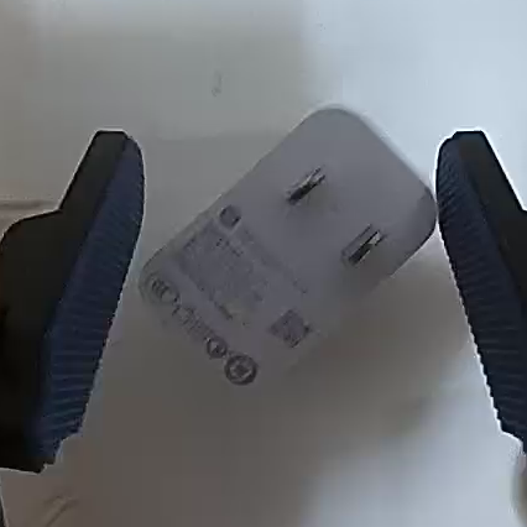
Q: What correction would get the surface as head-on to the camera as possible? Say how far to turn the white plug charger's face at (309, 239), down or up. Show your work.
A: Normal (right, down, forward): (-0.05, 0.08, -1.00)
Result: Turn it 3 degrees up.
